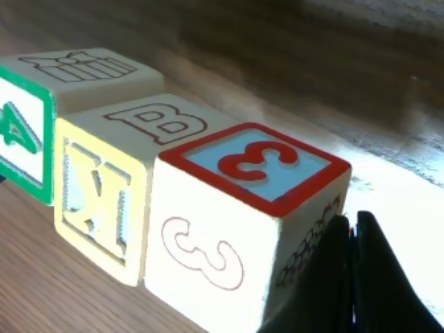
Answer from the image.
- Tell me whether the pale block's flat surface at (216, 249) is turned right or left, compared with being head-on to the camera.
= Left
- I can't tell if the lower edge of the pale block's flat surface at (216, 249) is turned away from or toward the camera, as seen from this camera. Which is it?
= Away
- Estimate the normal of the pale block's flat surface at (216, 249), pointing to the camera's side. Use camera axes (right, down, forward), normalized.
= x=-0.66, y=0.21, z=-0.72
